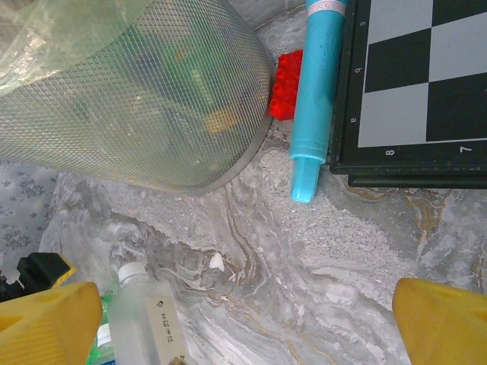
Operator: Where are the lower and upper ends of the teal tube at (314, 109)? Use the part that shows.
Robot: (303, 202) and (327, 0)
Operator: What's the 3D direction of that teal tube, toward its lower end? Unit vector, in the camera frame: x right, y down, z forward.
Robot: x=-0.14, y=0.99, z=-0.09
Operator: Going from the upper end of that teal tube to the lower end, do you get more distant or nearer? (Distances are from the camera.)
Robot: Nearer.
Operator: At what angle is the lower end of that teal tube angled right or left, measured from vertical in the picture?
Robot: 7° left.
